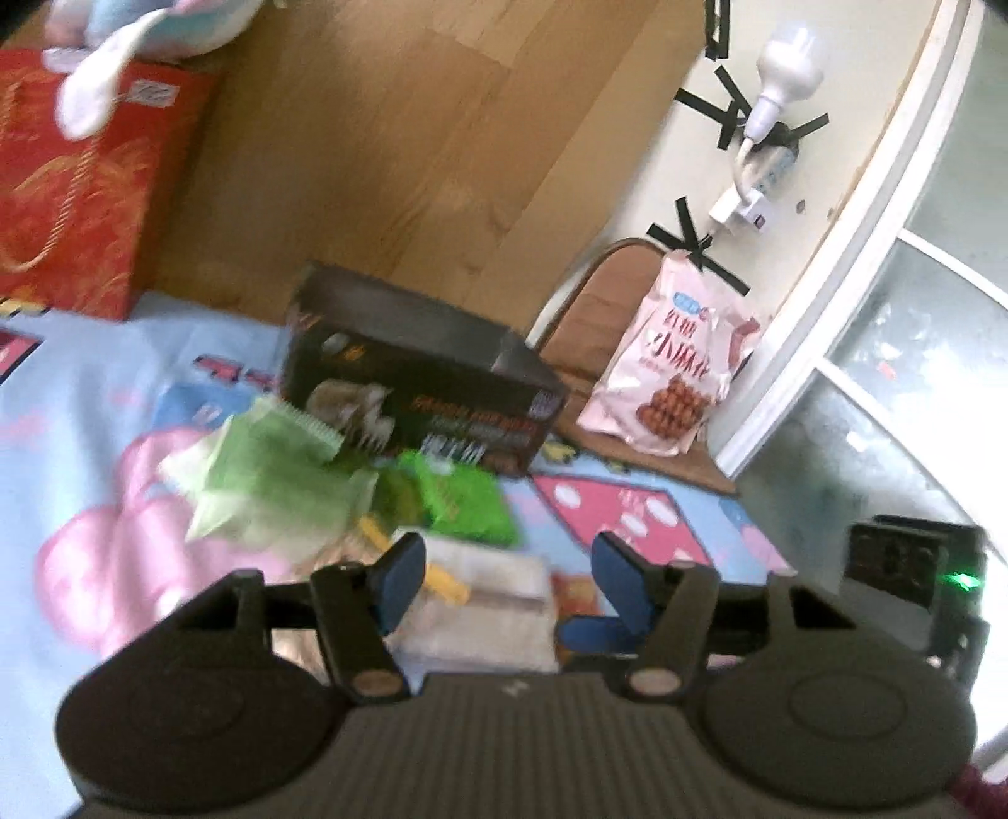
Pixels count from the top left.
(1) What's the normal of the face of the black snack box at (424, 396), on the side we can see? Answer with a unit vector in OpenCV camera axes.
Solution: [0.38, 0.53, -0.76]
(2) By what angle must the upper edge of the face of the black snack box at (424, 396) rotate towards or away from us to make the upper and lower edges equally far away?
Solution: Turn it away from us by 31°
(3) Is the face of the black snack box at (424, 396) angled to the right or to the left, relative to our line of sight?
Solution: Right
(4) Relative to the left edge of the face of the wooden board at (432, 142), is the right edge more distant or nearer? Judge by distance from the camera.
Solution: More distant
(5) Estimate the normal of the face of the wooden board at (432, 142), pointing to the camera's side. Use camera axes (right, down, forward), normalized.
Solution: [0.29, 0.60, -0.75]
